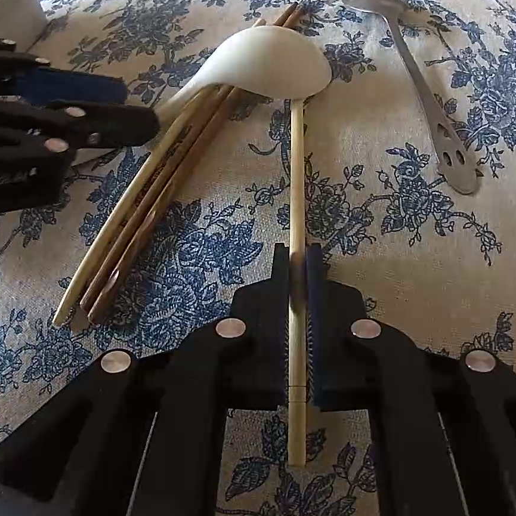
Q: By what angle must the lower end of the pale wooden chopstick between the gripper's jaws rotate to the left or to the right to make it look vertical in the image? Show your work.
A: Ends: lower (x=298, y=466); upper (x=297, y=99)
Result: 0°.
